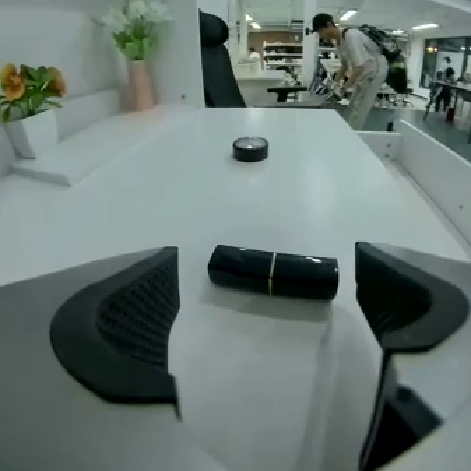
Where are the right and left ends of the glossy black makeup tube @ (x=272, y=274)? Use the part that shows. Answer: (x=337, y=280) and (x=209, y=262)
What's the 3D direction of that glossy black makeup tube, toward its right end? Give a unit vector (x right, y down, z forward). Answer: [0.94, 0.16, -0.29]
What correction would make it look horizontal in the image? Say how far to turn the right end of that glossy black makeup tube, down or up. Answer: Turn it 8° up
